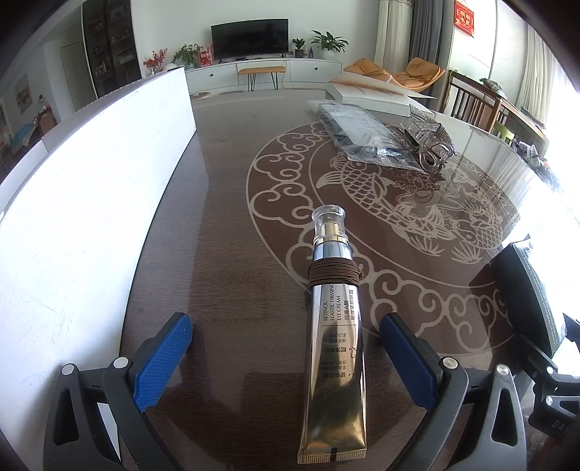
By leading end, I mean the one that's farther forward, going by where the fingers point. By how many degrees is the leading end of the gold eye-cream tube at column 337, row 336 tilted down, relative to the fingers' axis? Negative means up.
-43
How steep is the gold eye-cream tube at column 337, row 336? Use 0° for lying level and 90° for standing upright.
4 degrees
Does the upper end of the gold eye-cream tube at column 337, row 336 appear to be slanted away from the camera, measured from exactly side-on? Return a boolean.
True
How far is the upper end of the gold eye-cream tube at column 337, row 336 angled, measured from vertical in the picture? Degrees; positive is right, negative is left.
-1
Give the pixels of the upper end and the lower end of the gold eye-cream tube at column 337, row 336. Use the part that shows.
column 328, row 204 and column 332, row 464
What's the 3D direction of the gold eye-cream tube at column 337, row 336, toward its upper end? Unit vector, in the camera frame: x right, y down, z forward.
[0.03, -0.81, 0.58]
